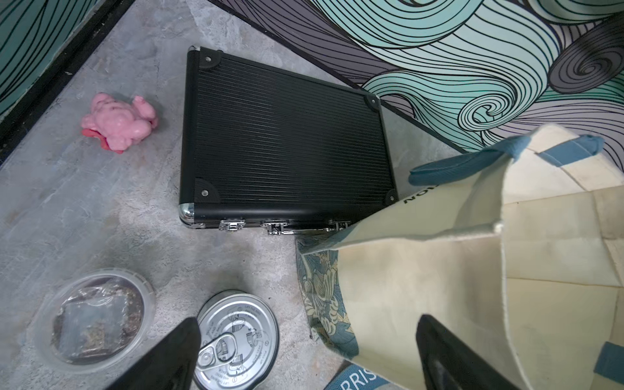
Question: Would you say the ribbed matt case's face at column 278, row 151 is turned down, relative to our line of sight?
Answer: No

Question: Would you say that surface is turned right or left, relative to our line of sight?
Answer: Right

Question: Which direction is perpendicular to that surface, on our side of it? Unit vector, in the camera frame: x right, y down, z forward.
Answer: [0.42, -0.29, -0.86]

